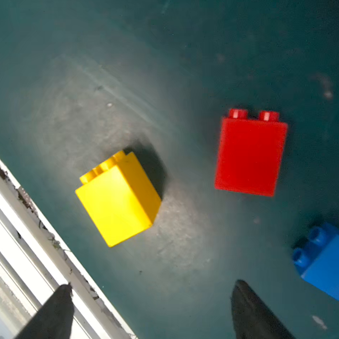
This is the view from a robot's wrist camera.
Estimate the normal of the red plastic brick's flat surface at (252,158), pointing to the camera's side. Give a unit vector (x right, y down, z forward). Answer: [-0.11, 0.26, -0.96]
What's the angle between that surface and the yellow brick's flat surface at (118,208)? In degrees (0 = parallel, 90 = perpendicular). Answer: 1 degree
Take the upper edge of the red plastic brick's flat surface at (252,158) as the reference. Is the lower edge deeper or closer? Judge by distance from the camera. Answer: deeper
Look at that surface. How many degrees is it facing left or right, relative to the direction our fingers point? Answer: 13 degrees left
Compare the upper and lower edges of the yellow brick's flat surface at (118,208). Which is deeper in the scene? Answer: the lower edge
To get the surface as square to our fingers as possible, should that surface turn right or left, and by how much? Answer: turn it 13 degrees right
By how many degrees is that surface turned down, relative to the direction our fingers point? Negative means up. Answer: -12
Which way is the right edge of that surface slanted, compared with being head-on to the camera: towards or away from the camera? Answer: towards the camera
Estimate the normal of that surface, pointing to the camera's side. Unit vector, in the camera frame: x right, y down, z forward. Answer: [-0.11, 0.27, -0.96]
